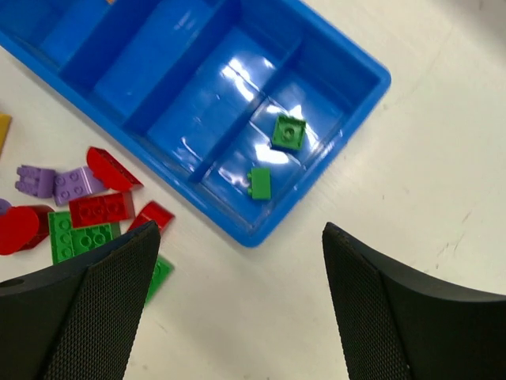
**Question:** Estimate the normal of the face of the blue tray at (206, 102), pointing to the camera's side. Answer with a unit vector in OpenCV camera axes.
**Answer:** x=-0.03, y=0.00, z=-1.00

